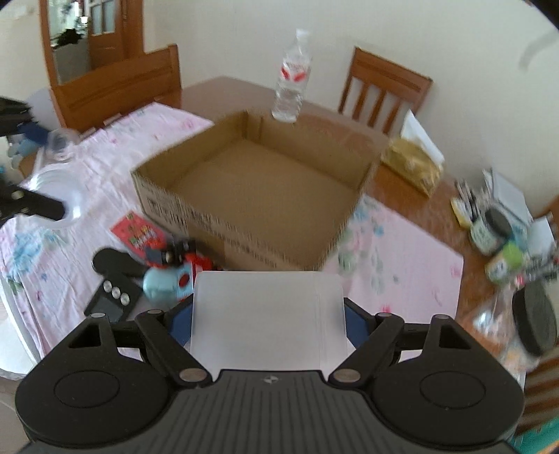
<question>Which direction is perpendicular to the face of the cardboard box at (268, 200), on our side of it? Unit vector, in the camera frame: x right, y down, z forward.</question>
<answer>x=0.18, y=-0.64, z=-0.75</answer>
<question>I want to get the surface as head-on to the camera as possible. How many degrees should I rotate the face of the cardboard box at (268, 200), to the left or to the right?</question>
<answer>Turn it 12 degrees left</answer>
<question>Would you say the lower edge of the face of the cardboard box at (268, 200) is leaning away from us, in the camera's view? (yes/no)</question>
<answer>No</answer>
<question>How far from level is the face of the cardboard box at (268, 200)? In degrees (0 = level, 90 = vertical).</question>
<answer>1 degree</answer>
